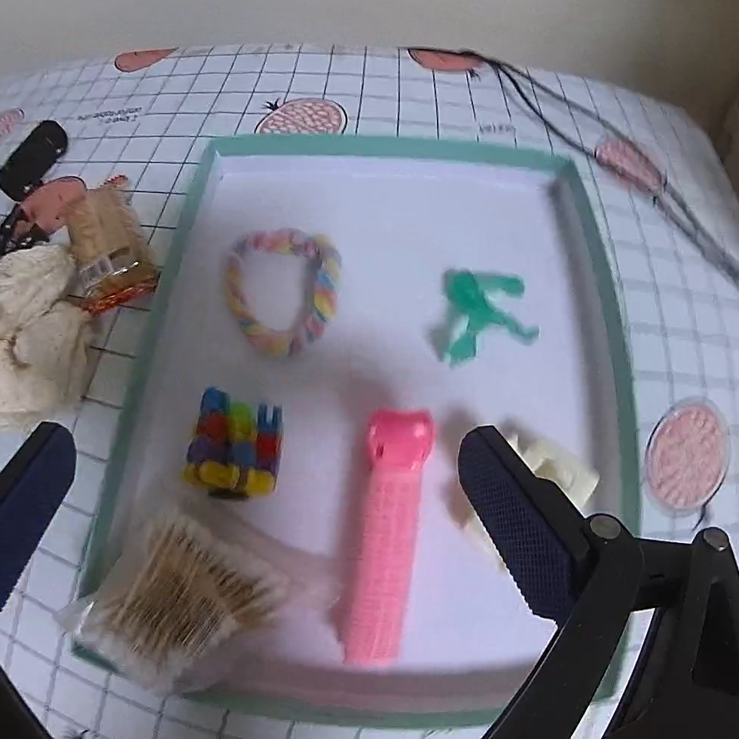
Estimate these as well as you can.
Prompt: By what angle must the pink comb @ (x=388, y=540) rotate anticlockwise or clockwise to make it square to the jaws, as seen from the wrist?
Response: turn it anticlockwise by 11 deg

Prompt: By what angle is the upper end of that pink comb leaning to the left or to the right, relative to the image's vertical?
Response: right by 8 deg

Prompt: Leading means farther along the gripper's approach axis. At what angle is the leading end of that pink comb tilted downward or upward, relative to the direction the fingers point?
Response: up by 52 deg

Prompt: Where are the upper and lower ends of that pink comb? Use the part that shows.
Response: (x=403, y=410) and (x=365, y=666)

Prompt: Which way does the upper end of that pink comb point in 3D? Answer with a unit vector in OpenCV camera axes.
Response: [0.08, -0.96, 0.26]

